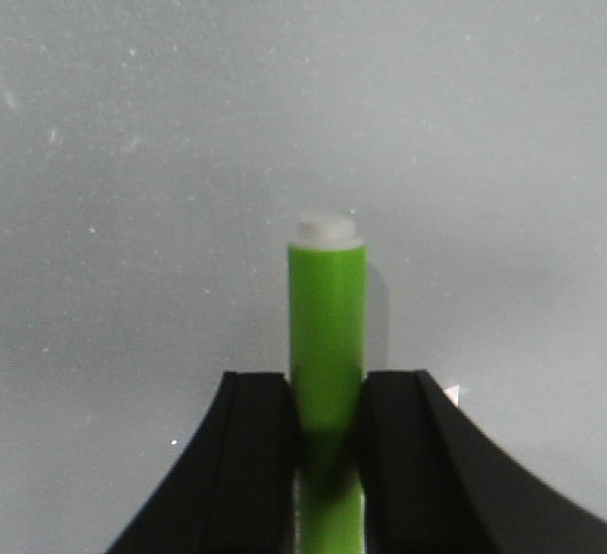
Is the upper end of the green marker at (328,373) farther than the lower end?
No

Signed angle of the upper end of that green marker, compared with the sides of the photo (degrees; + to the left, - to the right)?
1

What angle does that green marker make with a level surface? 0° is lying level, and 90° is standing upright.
7°

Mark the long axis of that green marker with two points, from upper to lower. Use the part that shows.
(326,215) and (330,553)

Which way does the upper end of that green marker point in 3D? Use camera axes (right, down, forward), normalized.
x=-0.02, y=-0.96, z=-0.28

